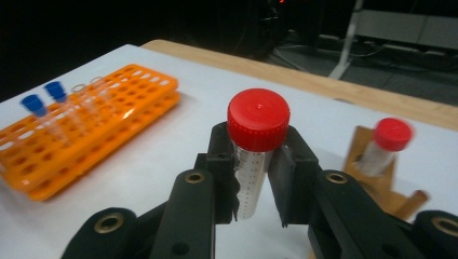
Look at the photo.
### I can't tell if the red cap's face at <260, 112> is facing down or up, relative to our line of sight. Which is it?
up

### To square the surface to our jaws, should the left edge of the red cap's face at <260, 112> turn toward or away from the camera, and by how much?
turn it away from the camera by 2 degrees

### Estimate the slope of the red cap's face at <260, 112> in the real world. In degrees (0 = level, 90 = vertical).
12 degrees

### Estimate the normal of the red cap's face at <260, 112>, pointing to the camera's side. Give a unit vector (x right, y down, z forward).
(0.04, -0.61, -0.79)

